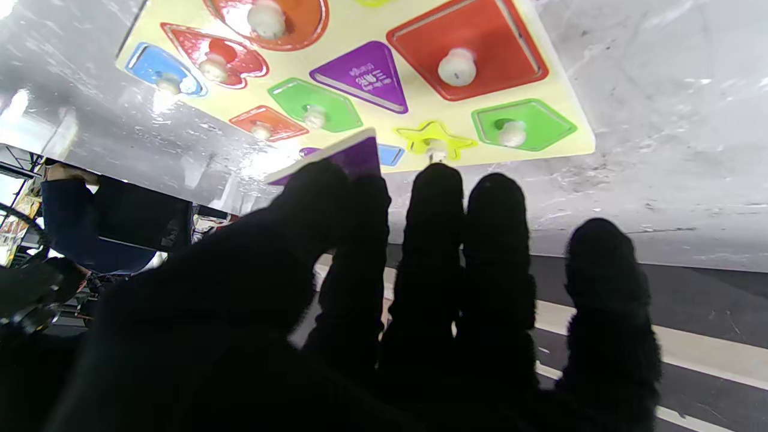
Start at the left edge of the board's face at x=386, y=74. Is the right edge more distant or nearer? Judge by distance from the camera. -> Nearer
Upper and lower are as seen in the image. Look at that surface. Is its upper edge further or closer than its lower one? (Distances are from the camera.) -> Closer
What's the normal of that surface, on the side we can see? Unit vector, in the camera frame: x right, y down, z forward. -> x=-0.22, y=0.95, z=-0.23
